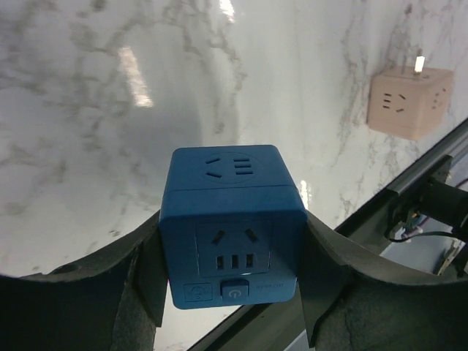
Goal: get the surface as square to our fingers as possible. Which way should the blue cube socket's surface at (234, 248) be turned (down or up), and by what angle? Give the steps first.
Normal (right, down, forward): [0.11, 0.47, -0.87]
Fingers: [0.01, -0.77, 0.64]
Result: Turn it down by 22 degrees.

